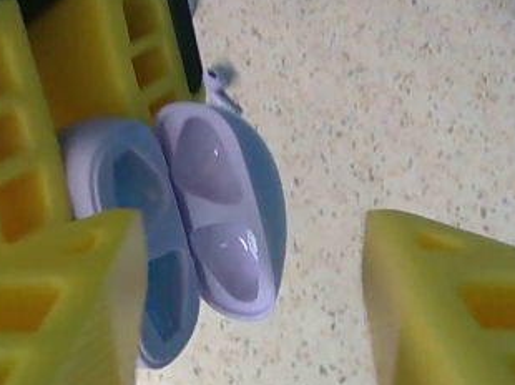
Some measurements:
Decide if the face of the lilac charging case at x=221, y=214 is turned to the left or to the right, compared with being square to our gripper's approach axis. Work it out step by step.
Normal (right, down, forward): [-0.44, 0.47, -0.76]
Fingers: [-0.01, -0.68, 0.73]
Result: left
